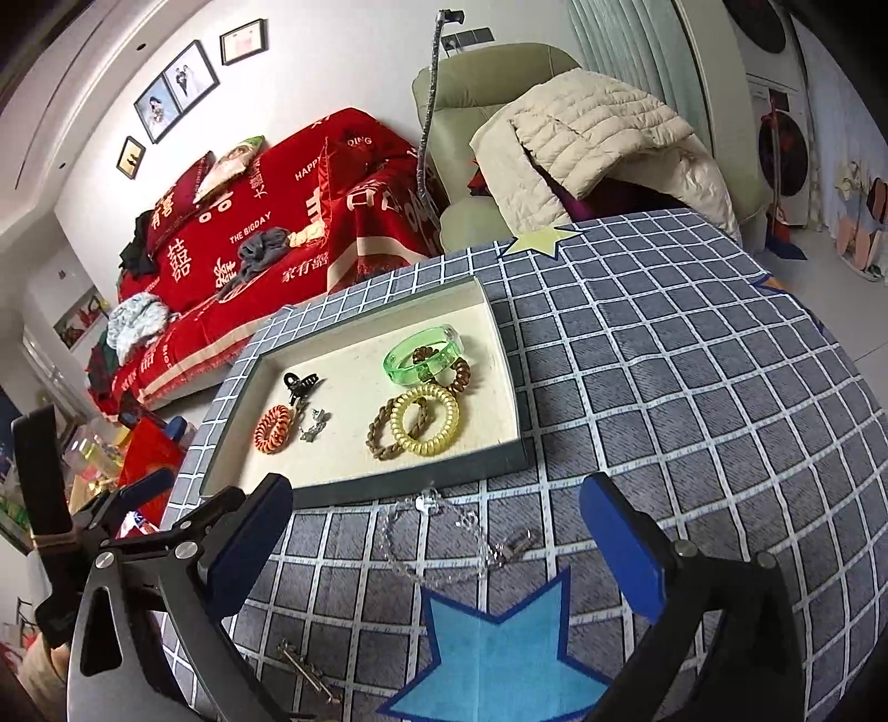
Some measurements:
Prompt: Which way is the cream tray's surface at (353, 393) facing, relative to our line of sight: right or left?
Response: left

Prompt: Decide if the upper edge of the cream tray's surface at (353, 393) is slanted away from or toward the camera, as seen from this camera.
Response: away

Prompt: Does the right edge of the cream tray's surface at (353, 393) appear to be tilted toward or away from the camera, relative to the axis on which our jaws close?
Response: toward

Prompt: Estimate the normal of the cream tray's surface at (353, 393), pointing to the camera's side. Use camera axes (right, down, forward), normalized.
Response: (-0.32, -0.72, -0.62)

